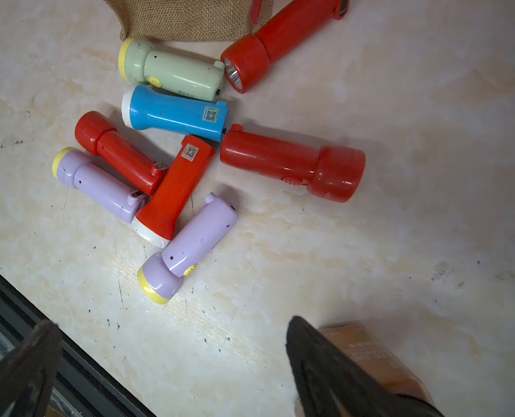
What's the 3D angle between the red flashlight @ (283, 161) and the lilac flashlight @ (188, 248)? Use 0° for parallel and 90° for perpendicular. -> 67 degrees.
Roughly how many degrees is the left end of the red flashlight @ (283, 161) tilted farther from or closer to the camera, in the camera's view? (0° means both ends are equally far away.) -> Farther by 1 degree.
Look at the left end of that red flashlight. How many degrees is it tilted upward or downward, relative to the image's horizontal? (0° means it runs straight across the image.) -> Up by 15 degrees.
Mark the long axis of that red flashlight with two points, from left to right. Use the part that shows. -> (222, 144) and (359, 182)
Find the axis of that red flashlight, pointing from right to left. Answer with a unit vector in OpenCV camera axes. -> [-0.94, -0.34, 0.06]
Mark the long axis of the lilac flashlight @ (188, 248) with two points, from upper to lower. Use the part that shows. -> (229, 204) and (146, 294)
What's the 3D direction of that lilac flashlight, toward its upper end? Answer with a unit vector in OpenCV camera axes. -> [0.68, -0.72, 0.12]
